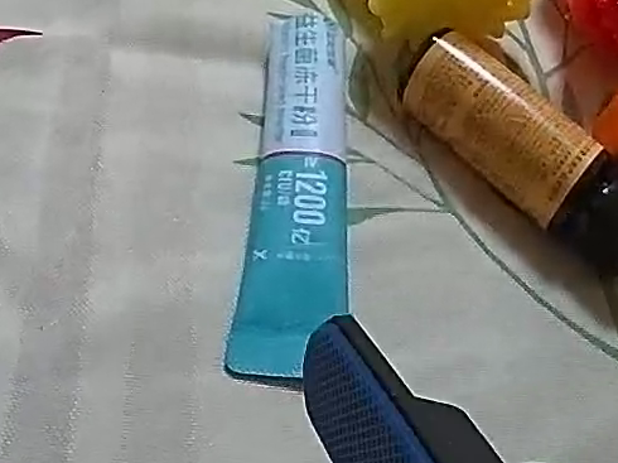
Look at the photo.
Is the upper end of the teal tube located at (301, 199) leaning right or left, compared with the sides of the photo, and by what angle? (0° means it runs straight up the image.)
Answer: 4° right
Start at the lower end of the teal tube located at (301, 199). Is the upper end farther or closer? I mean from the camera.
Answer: farther
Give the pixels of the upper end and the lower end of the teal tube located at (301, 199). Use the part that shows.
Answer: (307, 14) and (283, 382)
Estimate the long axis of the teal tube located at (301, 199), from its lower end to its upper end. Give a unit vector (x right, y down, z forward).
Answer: x=0.05, y=-0.86, z=0.51
